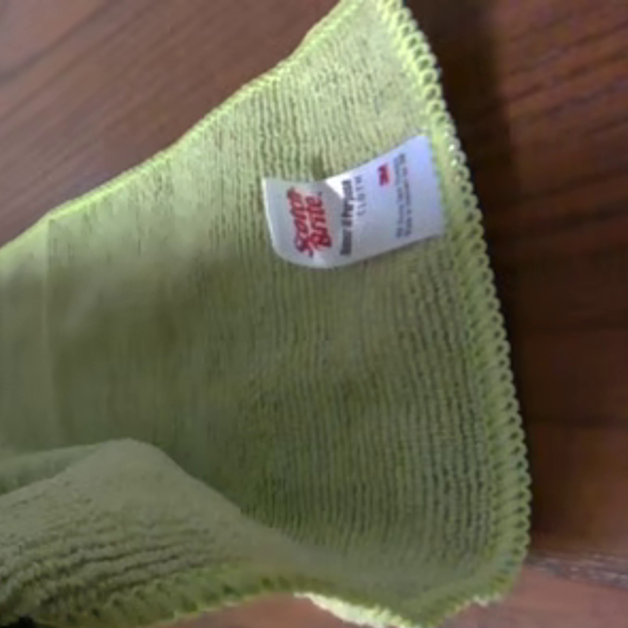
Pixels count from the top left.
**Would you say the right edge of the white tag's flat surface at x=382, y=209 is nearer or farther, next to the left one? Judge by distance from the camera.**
nearer

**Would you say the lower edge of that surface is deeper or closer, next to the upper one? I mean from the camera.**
closer

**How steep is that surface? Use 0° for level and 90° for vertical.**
4 deg

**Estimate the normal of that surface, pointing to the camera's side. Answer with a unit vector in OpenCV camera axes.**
(-0.60, -0.09, -0.80)

